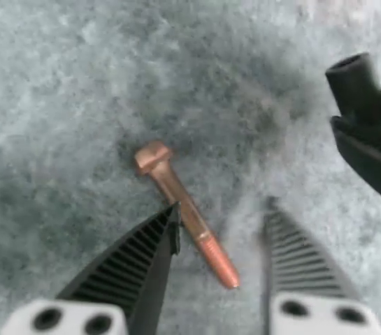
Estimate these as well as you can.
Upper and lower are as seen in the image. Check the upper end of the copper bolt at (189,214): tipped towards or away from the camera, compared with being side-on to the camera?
towards
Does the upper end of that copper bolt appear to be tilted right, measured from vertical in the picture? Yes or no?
no
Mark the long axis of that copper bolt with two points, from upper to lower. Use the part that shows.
(145,145) and (236,287)
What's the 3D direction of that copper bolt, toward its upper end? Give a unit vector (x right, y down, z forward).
[-0.54, -0.84, -0.08]
